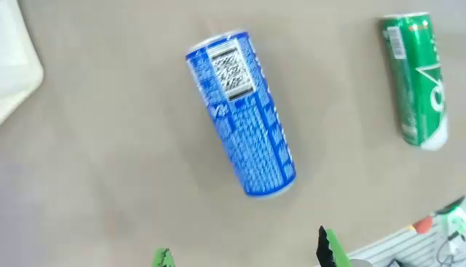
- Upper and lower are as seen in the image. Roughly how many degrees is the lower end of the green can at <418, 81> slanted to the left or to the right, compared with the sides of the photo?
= 9 degrees right
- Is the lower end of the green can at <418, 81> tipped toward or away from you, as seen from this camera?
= away
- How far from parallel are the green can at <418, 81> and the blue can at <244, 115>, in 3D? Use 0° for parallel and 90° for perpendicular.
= 1 degree
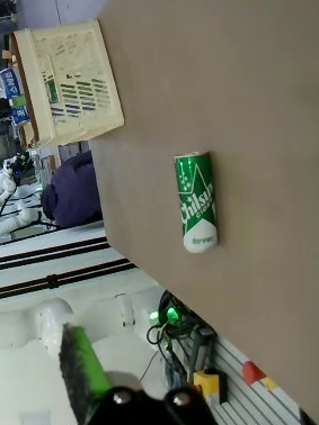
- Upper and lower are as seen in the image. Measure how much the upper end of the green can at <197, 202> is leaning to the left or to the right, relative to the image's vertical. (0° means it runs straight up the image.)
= 5 degrees left
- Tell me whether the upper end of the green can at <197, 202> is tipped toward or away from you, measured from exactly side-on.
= toward
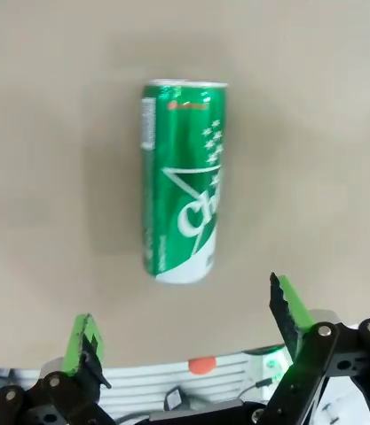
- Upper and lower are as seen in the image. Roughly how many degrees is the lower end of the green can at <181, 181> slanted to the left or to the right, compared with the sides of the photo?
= 1 degree left
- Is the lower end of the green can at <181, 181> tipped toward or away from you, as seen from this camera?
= away
